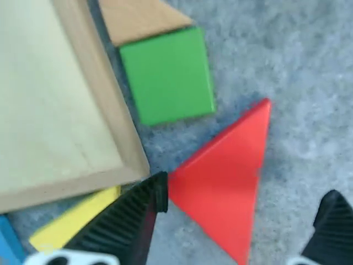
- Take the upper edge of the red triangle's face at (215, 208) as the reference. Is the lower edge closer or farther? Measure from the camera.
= farther
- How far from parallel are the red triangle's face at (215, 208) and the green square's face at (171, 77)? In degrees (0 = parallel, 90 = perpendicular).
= 9°
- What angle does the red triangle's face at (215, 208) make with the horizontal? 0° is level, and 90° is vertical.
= 6°
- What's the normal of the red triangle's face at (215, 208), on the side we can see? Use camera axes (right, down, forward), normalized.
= [-0.04, 0.44, -0.90]
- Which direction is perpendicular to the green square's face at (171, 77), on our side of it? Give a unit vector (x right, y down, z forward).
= [-0.12, 0.33, -0.94]
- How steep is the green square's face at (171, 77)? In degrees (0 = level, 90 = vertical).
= 3°
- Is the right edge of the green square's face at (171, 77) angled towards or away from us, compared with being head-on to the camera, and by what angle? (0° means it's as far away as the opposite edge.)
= towards us by 8°
